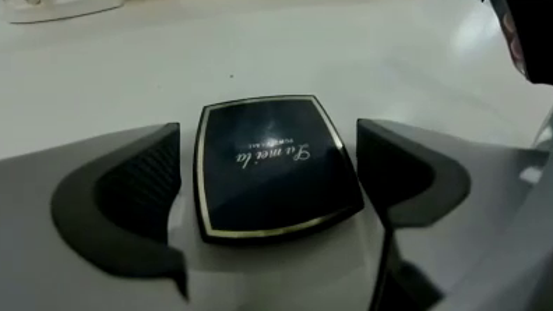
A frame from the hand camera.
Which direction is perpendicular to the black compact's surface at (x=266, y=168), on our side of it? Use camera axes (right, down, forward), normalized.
x=0.08, y=-0.38, z=-0.92
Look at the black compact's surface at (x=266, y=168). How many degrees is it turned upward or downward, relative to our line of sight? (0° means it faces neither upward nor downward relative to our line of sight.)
19 degrees upward
